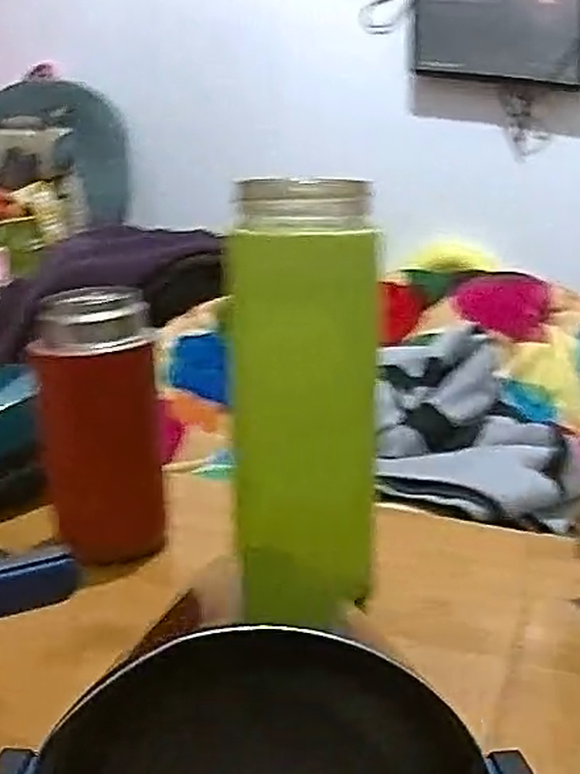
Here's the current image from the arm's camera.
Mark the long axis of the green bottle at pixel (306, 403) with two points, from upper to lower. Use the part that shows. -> (293, 178) and (315, 631)
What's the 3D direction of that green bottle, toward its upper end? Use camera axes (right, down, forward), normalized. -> (-0.05, -0.96, -0.27)
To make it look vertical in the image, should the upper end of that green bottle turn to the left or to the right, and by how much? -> Turn it 3 deg right
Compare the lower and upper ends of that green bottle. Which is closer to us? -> Upper
